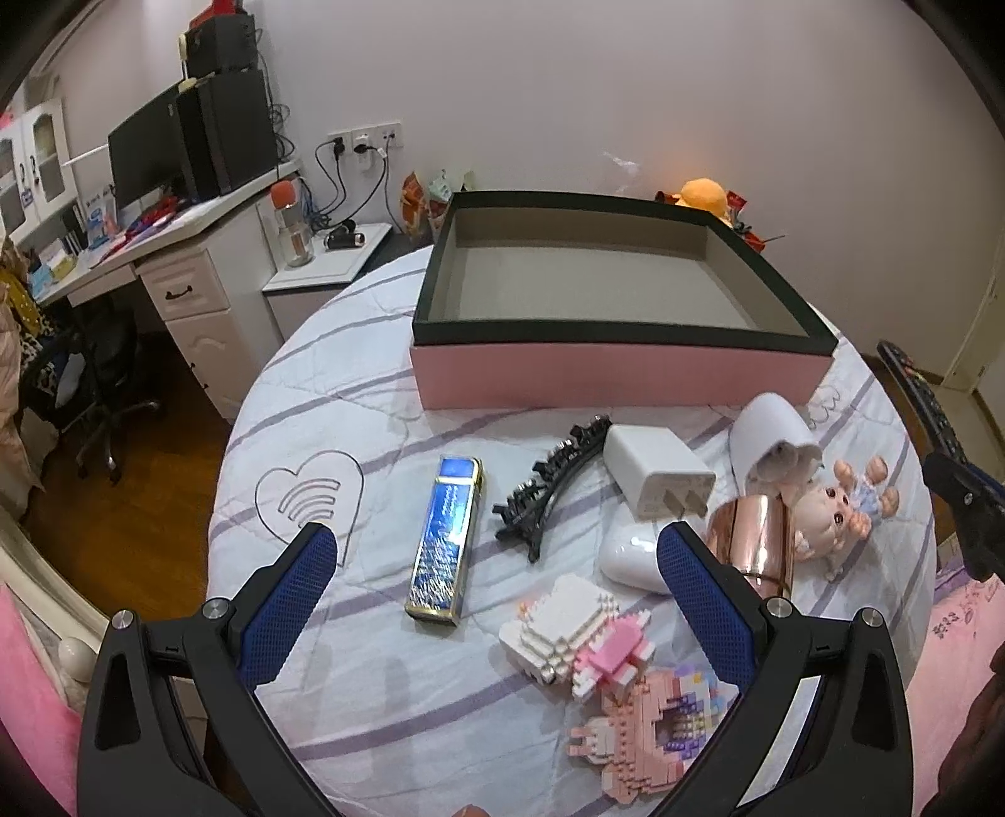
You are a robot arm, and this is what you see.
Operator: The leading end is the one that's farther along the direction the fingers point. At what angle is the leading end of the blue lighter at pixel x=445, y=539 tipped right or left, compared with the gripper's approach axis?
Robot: right by 9°
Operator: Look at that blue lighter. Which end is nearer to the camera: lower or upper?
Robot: lower
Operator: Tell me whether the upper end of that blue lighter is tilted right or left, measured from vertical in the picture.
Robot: right
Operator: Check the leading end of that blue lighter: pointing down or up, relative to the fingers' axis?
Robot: up
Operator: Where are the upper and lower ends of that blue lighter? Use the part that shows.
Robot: x=463, y=456 and x=428, y=622
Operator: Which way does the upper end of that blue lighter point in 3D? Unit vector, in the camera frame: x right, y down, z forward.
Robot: [0.11, -0.73, 0.68]
